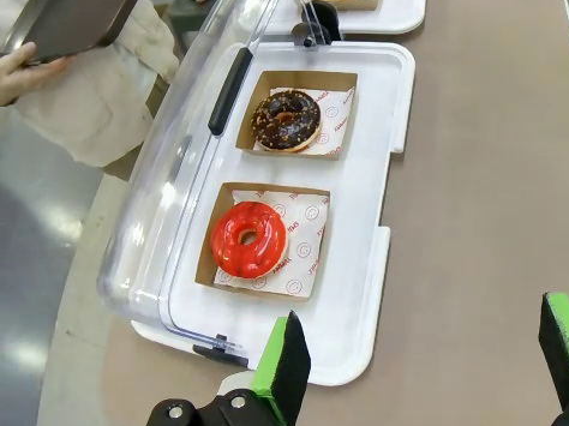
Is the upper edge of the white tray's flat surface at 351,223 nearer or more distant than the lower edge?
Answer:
more distant
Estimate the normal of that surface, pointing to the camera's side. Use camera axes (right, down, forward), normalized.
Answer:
[-0.25, -0.39, -0.89]
